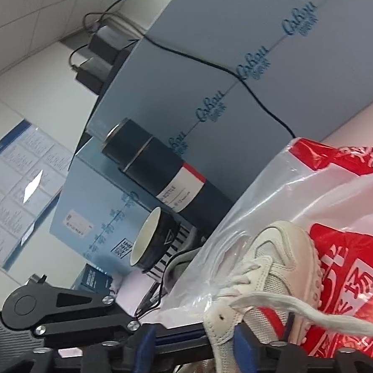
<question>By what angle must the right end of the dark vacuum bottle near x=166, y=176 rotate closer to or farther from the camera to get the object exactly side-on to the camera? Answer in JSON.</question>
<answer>{"turn": "closer", "degrees": 6}</answer>
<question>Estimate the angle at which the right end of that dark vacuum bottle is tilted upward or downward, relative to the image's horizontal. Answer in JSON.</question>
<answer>{"direction": "down", "degrees": 39}</answer>
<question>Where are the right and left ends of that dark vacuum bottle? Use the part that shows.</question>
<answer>x=221, y=221 and x=110, y=132</answer>
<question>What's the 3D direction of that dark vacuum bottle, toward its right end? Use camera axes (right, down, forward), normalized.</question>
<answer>x=0.76, y=0.63, z=0.18</answer>
